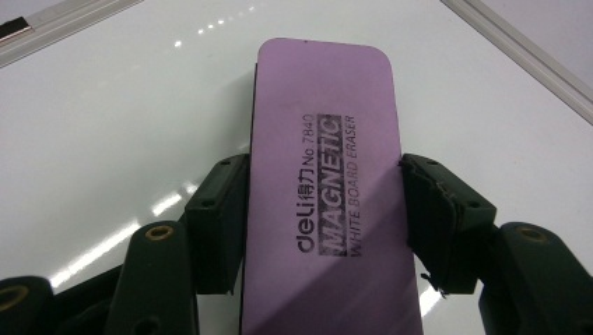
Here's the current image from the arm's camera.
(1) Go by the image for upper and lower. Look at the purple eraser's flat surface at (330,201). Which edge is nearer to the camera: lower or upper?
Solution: the lower edge
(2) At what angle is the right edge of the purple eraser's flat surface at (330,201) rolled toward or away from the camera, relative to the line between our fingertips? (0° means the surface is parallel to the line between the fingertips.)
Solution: away from the camera by 6 degrees
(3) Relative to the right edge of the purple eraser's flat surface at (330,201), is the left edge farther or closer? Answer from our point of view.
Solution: closer
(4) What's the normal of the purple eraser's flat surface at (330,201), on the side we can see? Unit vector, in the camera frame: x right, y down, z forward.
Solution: [0.11, -0.33, -0.94]
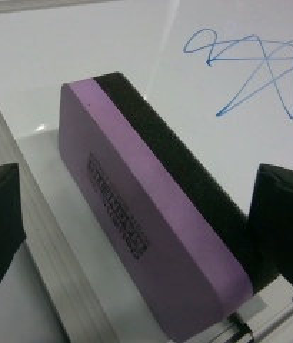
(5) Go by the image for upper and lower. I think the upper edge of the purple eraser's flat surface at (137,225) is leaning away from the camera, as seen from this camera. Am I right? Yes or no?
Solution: no
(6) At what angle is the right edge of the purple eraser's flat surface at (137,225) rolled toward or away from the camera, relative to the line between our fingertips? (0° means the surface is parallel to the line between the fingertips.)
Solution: toward the camera by 57 degrees
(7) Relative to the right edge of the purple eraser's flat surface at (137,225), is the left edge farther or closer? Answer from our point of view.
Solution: farther
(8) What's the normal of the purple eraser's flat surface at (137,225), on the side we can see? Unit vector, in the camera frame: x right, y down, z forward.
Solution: [-0.78, 0.30, -0.55]
